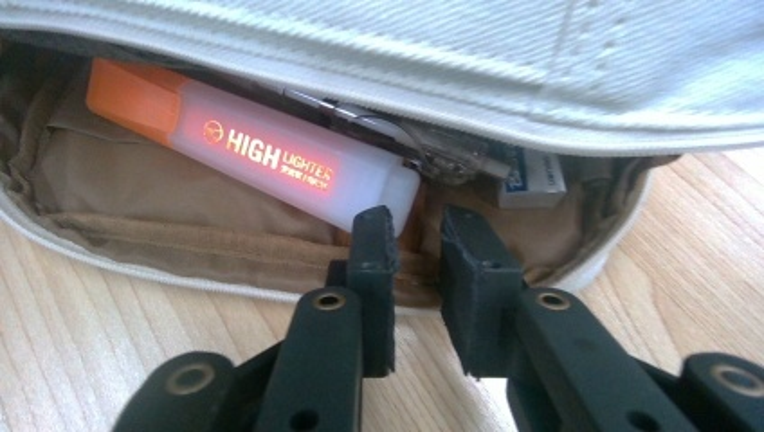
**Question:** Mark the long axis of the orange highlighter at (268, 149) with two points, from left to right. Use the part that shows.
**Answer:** (87, 76) and (410, 207)

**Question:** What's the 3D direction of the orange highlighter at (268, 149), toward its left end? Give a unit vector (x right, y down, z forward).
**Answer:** x=-0.91, y=-0.38, z=0.15

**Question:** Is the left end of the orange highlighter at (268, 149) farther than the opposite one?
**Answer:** yes

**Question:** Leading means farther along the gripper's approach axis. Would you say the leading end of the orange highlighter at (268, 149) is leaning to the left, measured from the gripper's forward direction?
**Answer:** yes

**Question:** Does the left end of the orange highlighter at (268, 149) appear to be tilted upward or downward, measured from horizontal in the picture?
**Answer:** upward

